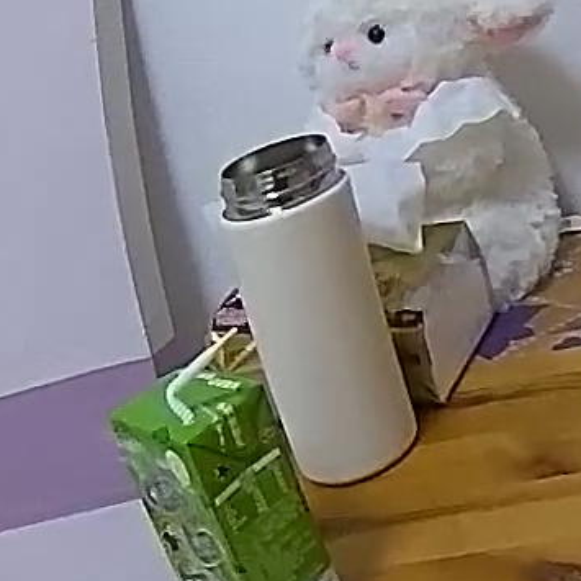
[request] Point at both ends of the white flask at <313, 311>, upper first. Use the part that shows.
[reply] <273, 143> and <363, 477>
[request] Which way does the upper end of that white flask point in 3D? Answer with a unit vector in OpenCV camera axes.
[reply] [-0.28, -0.90, -0.32]
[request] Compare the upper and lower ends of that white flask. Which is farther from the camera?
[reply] The lower end
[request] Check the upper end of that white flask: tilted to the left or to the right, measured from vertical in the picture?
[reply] To the left
